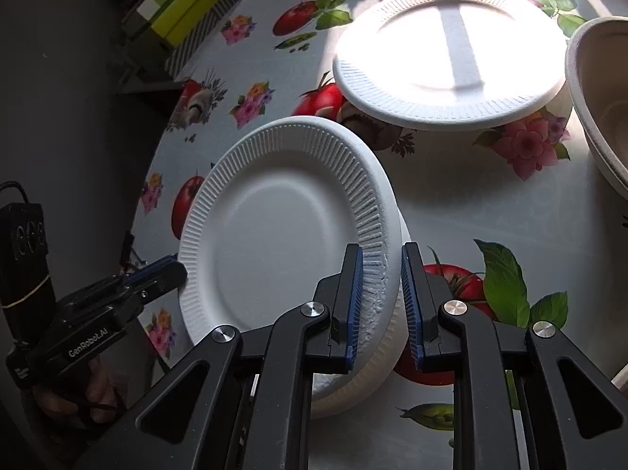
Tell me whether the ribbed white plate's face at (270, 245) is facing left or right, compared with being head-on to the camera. left
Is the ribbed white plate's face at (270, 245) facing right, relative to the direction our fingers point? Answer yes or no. no
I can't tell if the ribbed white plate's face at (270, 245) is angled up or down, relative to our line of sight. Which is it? up
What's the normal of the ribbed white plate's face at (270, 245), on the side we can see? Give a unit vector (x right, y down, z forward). [-0.58, -0.17, -0.80]
